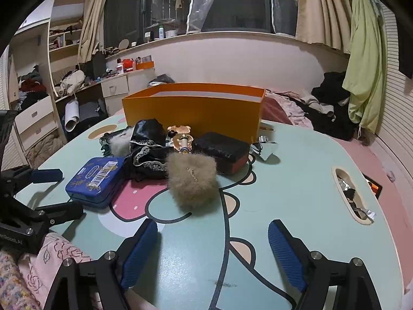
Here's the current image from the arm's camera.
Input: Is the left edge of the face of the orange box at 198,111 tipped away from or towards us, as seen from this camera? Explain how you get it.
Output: Normal (right, down, forward): [-0.38, 0.54, -0.75]
Result: away from us
